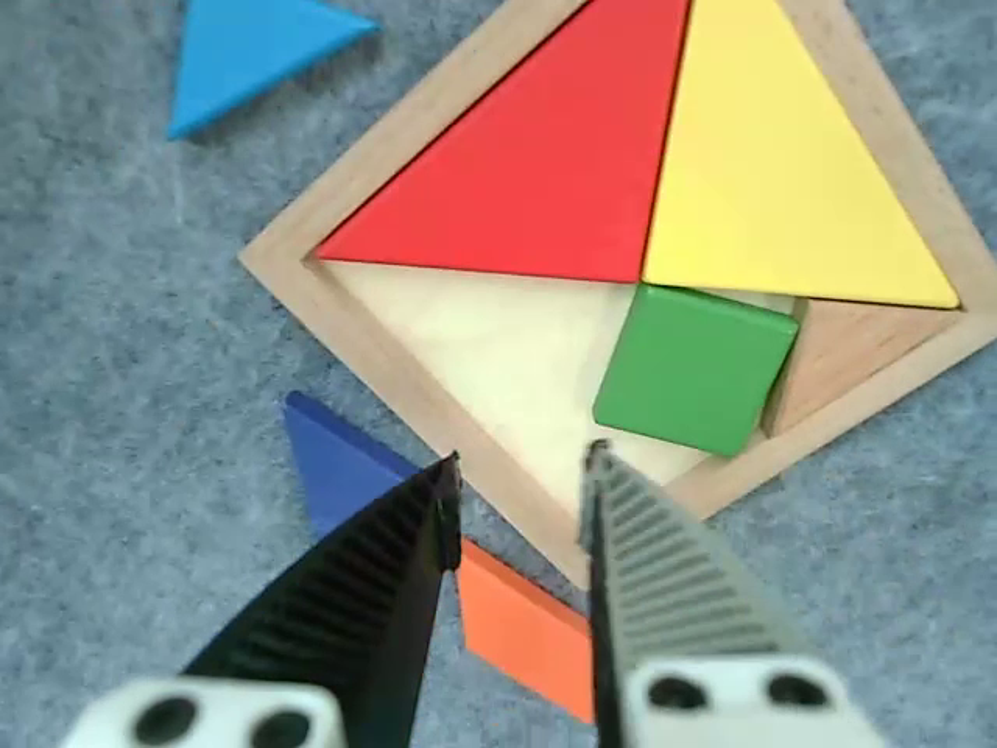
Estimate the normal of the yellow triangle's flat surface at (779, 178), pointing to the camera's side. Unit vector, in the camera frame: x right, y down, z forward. [-0.01, 0.40, -0.92]
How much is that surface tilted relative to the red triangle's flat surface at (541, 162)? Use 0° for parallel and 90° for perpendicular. 1 degree
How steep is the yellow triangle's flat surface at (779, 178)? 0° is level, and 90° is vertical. 1 degree
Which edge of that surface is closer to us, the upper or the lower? upper
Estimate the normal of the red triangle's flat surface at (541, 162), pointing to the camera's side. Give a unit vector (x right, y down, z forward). [-0.02, 0.40, -0.92]
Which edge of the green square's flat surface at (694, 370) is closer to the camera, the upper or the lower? upper
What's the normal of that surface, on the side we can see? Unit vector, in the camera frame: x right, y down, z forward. [-0.04, 0.42, -0.91]
